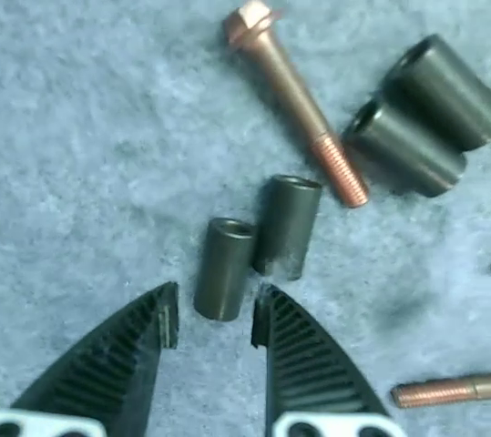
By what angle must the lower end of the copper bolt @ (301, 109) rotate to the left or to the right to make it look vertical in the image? turn it 32° to the left
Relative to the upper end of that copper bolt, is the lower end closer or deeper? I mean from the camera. deeper
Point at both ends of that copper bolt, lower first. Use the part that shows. (362, 204) and (237, 8)
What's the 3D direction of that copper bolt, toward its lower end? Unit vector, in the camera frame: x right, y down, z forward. [0.57, 0.74, 0.36]
